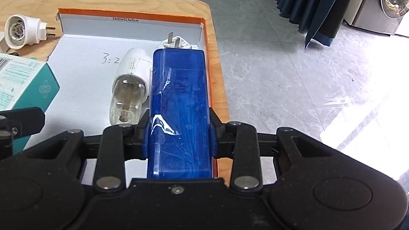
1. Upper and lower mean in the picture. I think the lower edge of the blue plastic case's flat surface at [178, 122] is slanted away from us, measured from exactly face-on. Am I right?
No.
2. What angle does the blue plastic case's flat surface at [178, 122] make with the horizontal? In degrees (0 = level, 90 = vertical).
9 deg.
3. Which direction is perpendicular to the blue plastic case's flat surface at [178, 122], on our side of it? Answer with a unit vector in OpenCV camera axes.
x=0.15, y=-0.43, z=-0.89
